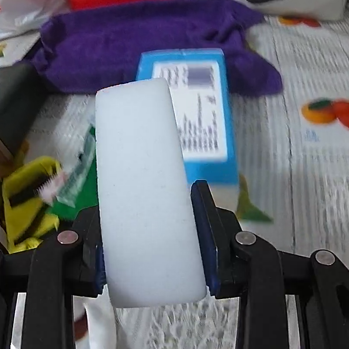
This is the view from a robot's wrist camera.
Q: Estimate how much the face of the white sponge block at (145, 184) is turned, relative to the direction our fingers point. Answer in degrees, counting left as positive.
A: 10
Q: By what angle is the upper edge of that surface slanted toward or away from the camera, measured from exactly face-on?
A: 14 degrees away
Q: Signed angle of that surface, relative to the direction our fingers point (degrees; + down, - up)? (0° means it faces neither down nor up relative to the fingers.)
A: -43
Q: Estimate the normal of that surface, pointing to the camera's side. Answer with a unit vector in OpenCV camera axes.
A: [-0.07, -0.27, -0.96]
